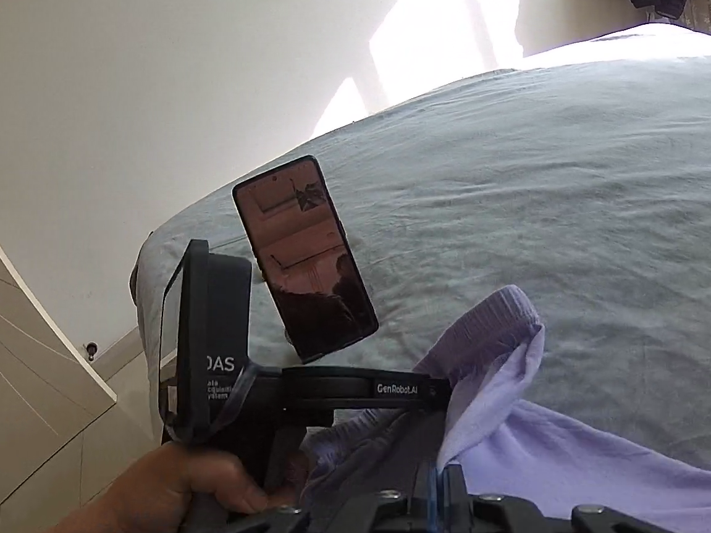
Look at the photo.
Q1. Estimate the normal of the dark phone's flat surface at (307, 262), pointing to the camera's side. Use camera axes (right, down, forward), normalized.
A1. (0.08, 0.08, -0.99)

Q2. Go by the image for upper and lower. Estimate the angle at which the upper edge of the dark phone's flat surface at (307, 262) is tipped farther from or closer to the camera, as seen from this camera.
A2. closer by 4°

